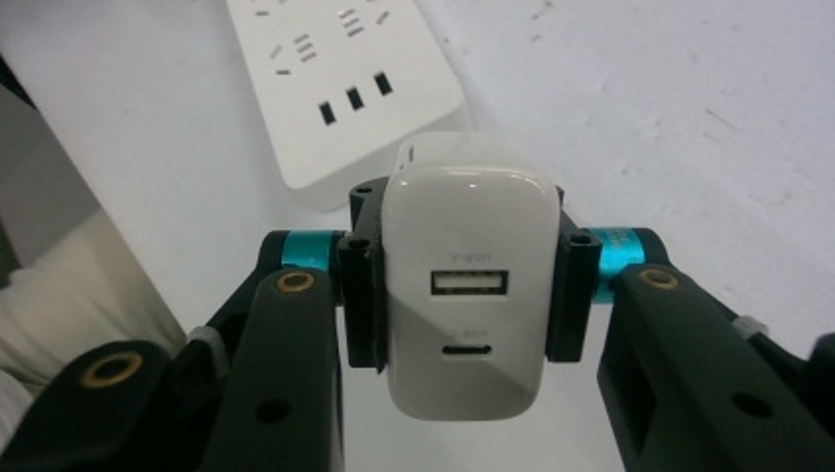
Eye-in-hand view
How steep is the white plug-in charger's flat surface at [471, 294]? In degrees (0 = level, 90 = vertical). 37°.
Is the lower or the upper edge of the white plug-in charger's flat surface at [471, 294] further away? The lower edge.
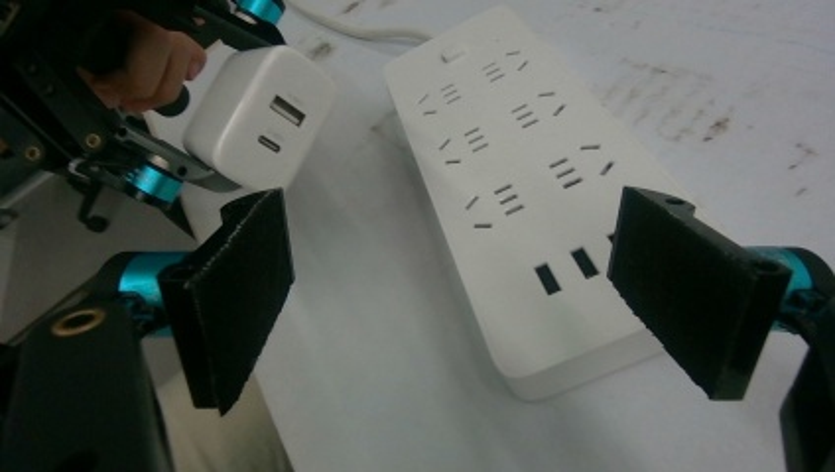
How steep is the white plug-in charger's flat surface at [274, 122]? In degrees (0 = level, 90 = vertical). 74°.
